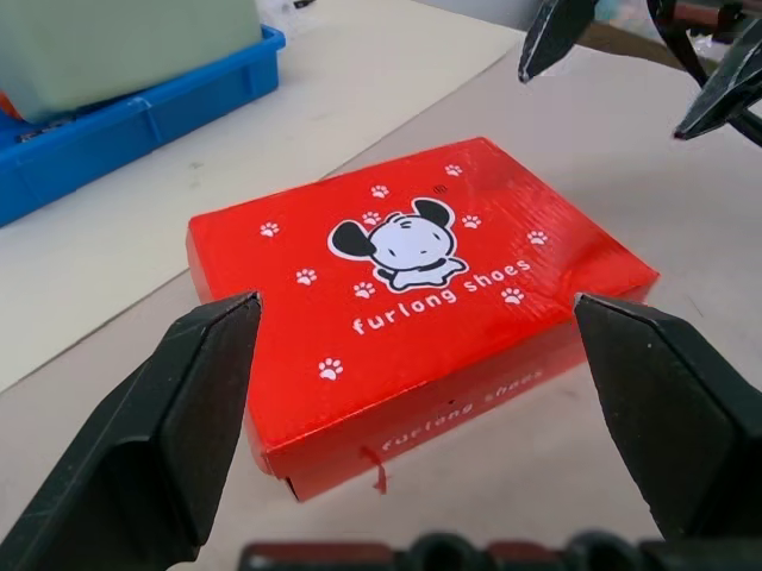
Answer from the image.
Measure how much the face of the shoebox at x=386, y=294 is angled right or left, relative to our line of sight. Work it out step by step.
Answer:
Normal (right, down, forward): x=0.00, y=-0.67, z=-0.74
Result: 1 deg right.
